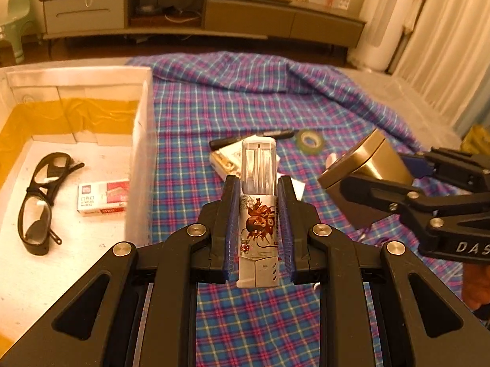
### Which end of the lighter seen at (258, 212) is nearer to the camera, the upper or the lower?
lower

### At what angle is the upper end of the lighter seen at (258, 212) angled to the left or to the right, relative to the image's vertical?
0 deg

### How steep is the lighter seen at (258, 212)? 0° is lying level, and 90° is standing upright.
15 deg

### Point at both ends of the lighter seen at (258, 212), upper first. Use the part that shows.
(258, 136) and (258, 287)

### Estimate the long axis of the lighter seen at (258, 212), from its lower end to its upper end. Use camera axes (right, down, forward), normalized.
(0.03, -0.94, 0.34)

